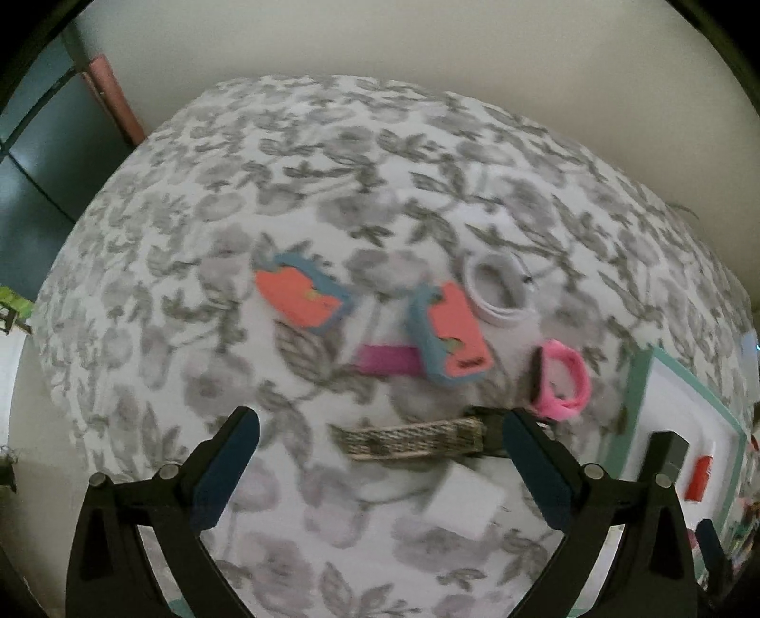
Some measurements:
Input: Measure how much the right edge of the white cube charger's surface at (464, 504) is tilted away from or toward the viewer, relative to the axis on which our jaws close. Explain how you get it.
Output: Normal (right, down, forward): [-0.03, -0.36, -0.93]
Line between the fingertips: [1.00, 0.01, 0.02]
Result: 3° toward
